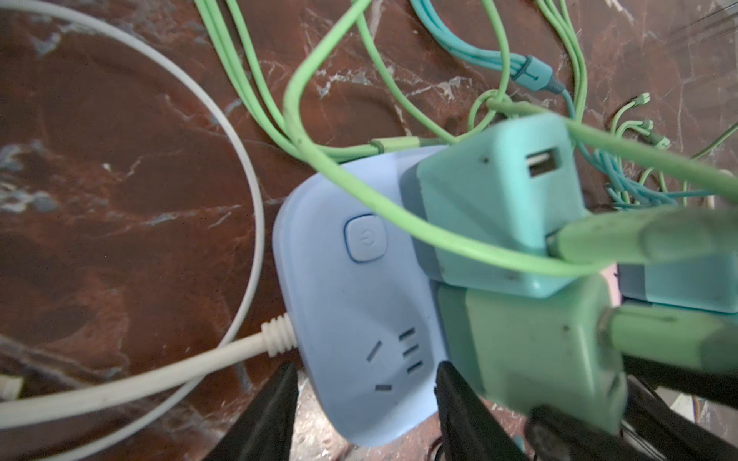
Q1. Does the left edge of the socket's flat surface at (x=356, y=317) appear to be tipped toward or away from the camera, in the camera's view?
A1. toward

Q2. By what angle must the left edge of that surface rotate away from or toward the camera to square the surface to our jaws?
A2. turn it 21° away from the camera

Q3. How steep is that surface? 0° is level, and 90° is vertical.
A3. 4°

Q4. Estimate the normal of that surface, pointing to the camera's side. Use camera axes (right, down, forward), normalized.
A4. (0.38, -0.01, -0.93)

